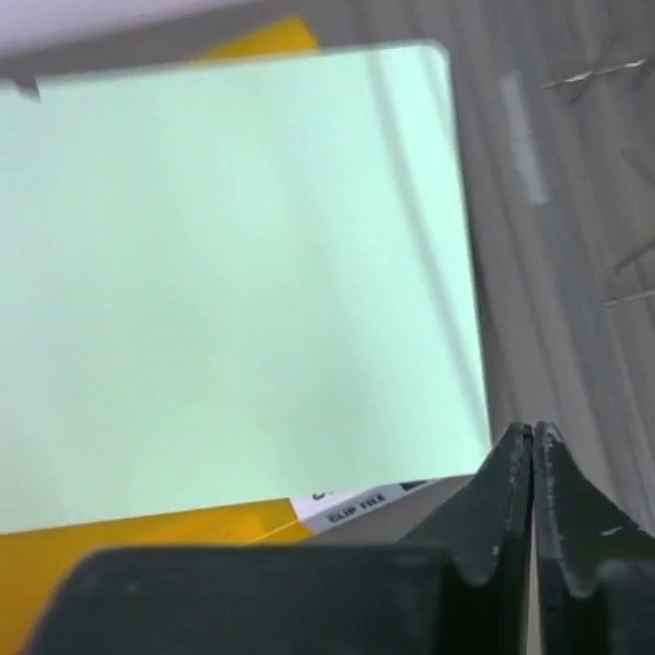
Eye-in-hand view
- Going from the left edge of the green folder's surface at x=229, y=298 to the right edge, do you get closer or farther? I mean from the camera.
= Closer
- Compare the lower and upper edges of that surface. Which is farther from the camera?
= Upper
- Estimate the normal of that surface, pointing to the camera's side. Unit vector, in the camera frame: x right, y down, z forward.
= (-0.27, -0.17, -0.95)
